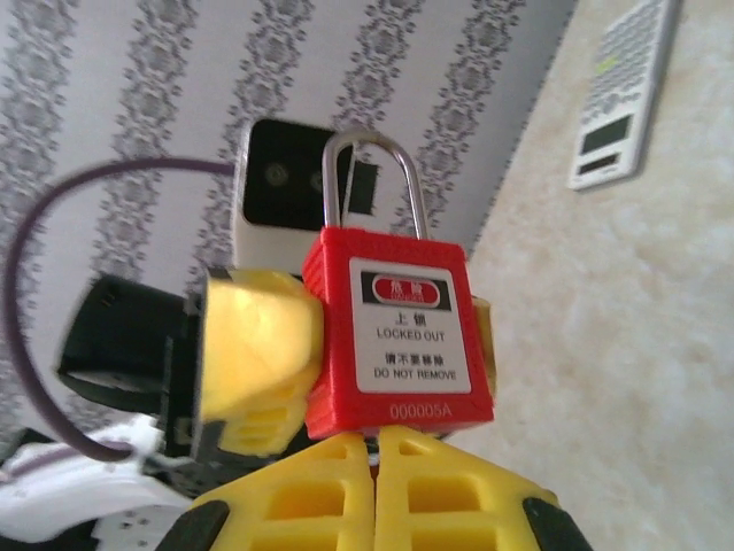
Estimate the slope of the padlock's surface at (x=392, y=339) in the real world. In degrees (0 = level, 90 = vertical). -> 87°.
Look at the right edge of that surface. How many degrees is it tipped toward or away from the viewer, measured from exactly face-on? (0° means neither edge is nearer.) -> Away from the viewer by 24°.
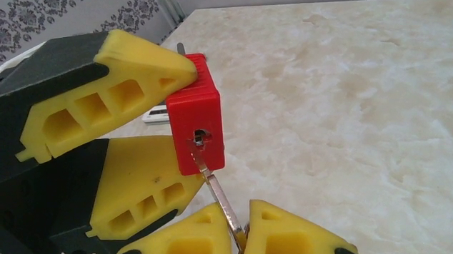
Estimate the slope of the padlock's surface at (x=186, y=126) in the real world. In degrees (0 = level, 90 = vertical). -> 82°.
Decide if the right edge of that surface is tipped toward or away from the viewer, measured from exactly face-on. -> Away from the viewer.
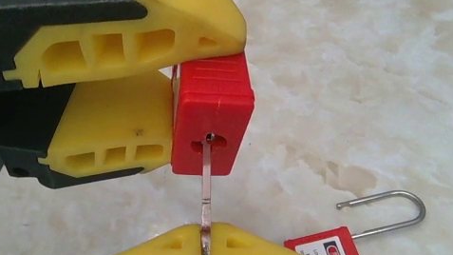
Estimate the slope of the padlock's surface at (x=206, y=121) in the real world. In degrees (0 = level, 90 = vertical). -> 86°.
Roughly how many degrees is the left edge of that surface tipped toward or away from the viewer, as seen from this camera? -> Toward the viewer by 4°.
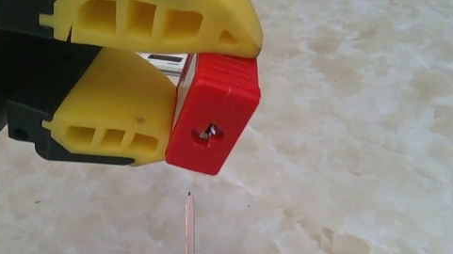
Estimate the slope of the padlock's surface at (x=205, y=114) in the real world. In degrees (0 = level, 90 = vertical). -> 85°.
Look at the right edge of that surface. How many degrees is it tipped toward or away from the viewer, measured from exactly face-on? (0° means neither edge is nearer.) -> Toward the viewer by 5°.
